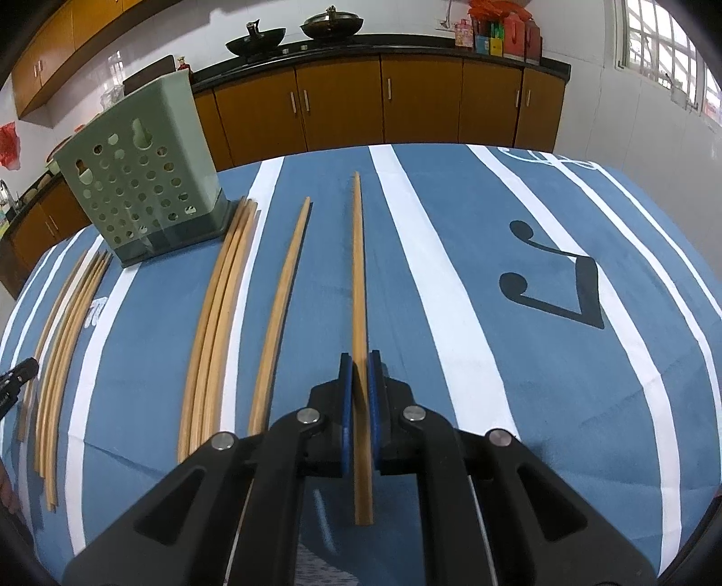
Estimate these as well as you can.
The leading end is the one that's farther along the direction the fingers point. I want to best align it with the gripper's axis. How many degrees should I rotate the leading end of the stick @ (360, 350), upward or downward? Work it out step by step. Ends: upper (357, 172); lower (363, 525)
Axis, lower to upper (right, down, forward): x=-0.02, y=-0.78, z=0.63
Fingers: x=-0.01, y=-0.25, z=0.97
Result: turn it 36 deg down
